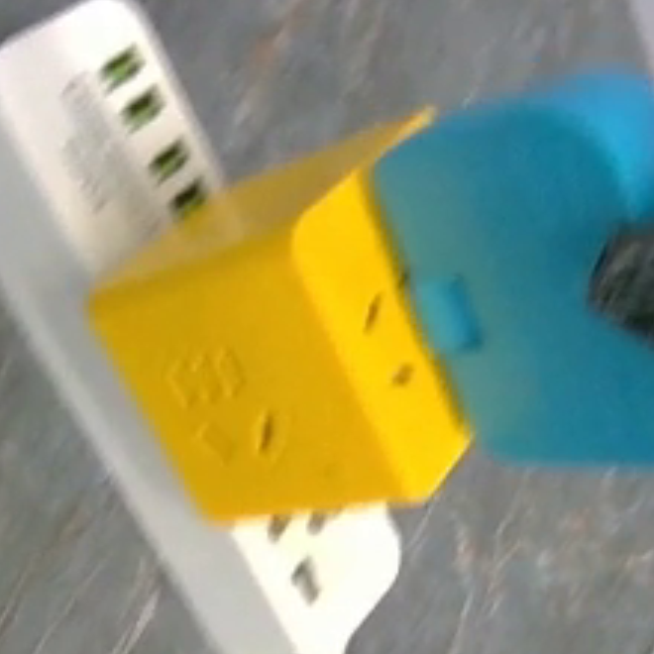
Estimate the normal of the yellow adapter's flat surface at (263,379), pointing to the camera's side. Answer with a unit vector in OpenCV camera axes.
x=-0.50, y=0.45, z=-0.74
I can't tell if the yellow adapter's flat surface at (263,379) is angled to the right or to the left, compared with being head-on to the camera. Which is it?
Left
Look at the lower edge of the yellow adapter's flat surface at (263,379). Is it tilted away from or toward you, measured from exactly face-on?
Away
